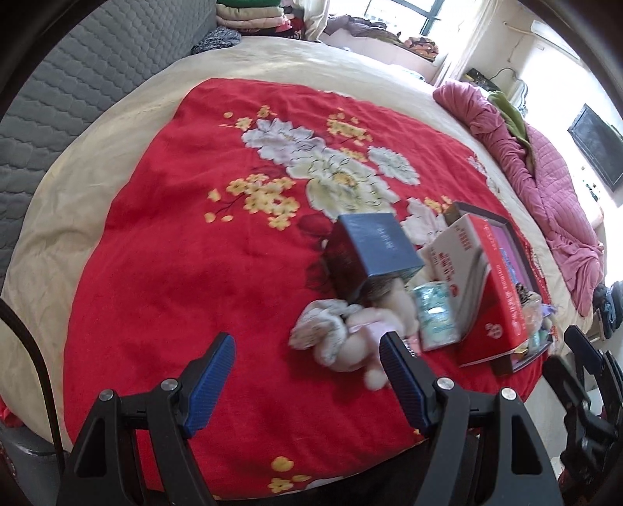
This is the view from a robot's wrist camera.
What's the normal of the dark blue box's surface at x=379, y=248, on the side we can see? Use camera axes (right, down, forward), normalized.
x=0.22, y=-0.58, z=-0.79
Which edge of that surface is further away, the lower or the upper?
Upper.
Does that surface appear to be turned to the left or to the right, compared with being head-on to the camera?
Right.
